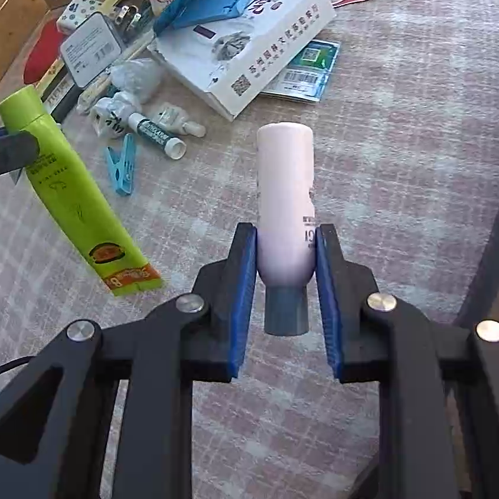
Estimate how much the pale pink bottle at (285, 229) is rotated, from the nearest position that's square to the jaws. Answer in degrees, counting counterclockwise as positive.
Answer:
0
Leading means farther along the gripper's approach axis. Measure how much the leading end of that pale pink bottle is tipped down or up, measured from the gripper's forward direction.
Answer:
62 degrees up
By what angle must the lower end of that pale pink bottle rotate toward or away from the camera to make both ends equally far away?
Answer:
turn it 1 degree toward the camera
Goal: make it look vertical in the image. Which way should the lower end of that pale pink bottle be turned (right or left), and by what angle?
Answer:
0 degrees
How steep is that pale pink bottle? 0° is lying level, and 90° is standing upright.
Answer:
15 degrees
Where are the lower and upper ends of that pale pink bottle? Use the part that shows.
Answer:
(285, 336) and (286, 122)
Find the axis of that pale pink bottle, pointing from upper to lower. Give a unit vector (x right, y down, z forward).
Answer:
[-0.01, 1.00, 0.07]
